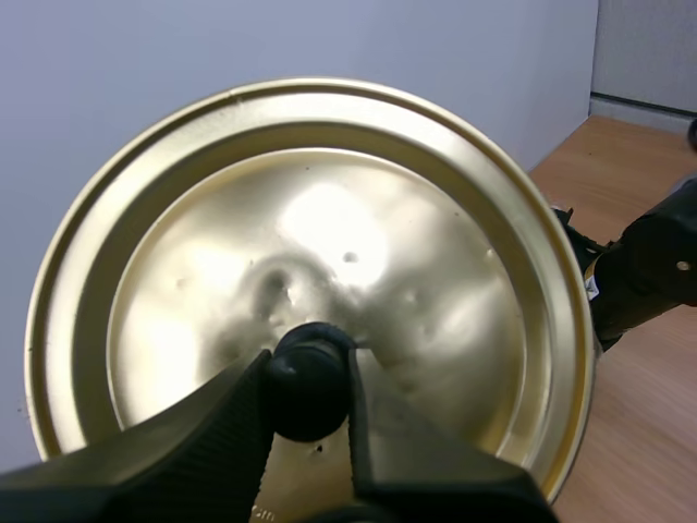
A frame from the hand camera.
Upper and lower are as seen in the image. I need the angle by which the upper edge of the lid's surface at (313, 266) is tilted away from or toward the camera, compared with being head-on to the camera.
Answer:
0°.
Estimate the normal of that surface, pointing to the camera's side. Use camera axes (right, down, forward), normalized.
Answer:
(0.00, -0.01, -1.00)
